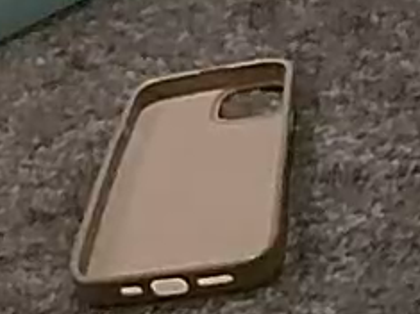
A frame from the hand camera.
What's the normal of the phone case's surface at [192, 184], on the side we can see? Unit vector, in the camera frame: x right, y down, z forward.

[-0.23, -0.86, -0.45]

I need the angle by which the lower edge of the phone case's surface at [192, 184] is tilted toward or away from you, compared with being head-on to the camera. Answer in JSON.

{"direction": "toward", "degrees": 61}

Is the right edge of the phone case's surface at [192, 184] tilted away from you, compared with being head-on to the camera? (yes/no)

no

